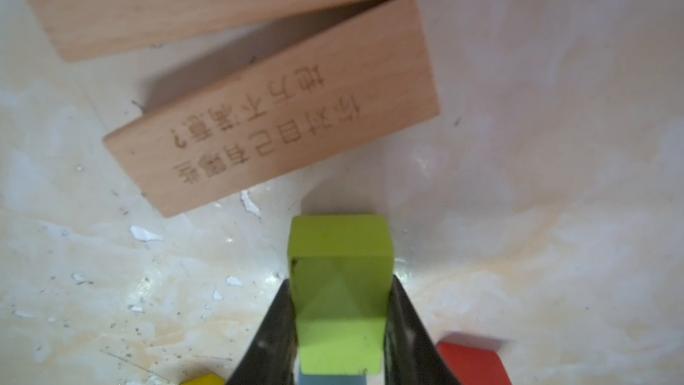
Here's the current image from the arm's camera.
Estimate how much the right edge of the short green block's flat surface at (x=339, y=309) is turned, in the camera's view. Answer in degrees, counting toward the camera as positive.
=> -2
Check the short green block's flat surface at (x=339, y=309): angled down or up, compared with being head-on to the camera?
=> Down
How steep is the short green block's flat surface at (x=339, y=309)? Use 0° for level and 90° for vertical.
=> 4°
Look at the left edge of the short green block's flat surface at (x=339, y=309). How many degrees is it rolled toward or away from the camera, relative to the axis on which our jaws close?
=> 1° toward
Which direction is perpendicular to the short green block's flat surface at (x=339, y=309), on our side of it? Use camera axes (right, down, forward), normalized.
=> x=0.03, y=0.51, z=-0.86
